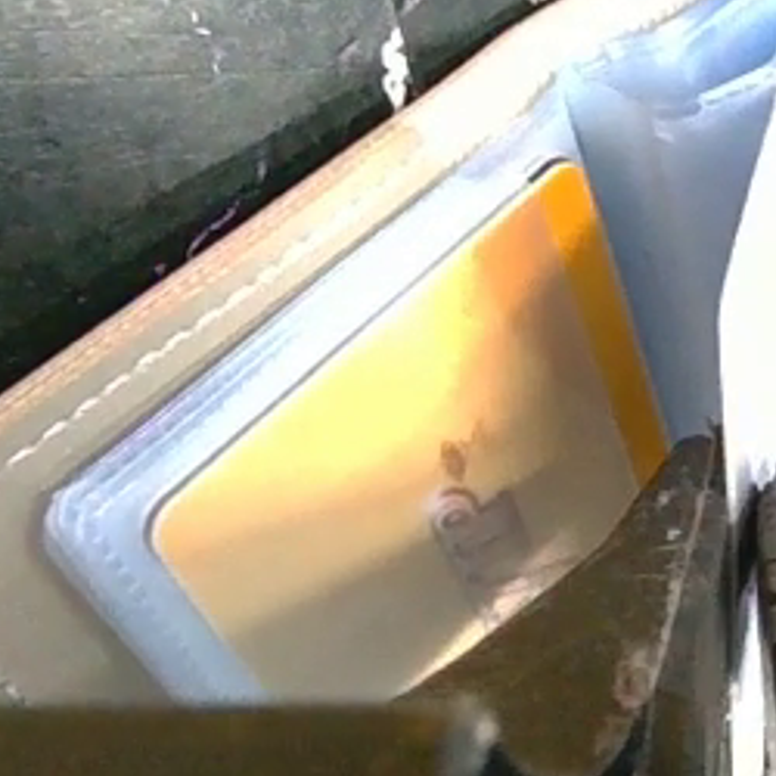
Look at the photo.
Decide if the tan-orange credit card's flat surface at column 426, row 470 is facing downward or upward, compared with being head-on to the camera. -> Down
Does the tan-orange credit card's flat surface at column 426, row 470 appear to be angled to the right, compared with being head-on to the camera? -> Yes
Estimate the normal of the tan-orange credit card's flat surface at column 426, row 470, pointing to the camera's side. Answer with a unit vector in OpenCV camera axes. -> (0.50, 0.38, -0.78)
